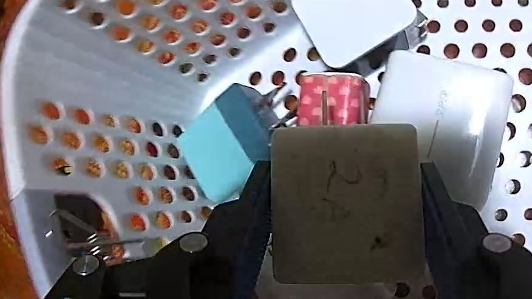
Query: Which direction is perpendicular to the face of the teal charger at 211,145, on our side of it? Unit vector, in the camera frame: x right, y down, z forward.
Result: [-0.42, -0.03, -0.91]
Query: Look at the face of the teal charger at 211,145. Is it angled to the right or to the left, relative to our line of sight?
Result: Left
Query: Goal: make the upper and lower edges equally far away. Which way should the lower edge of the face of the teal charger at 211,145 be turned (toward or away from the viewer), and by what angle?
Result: Turn it 3 deg away from the viewer
